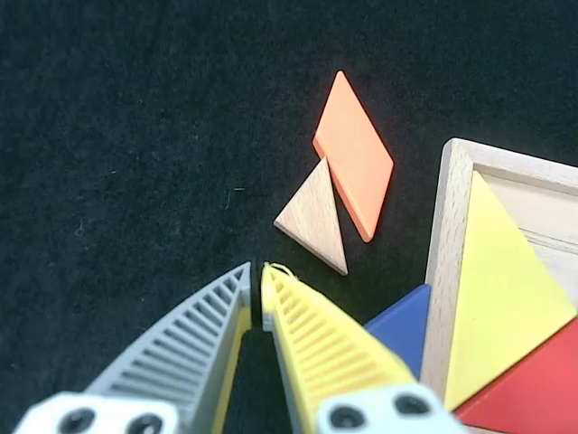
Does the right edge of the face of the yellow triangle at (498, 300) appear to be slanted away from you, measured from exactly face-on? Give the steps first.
Normal (right, down, forward): [0.09, -0.27, -0.96]
Result: Yes
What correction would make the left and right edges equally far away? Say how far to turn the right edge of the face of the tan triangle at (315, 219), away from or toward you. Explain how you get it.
Normal (right, down, forward): [0.16, -0.20, -0.97]
Result: Turn it toward me by 13 degrees
